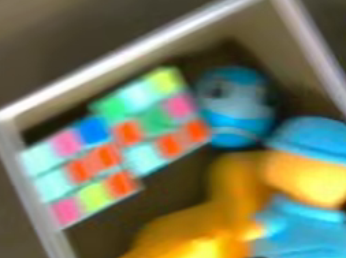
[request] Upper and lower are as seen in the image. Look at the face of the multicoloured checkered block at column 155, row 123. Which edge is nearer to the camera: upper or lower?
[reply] the lower edge
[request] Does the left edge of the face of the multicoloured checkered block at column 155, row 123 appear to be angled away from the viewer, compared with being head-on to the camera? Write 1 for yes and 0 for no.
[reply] 0
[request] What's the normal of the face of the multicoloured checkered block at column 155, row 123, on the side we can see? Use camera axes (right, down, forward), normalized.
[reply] x=0.19, y=-0.17, z=-0.97
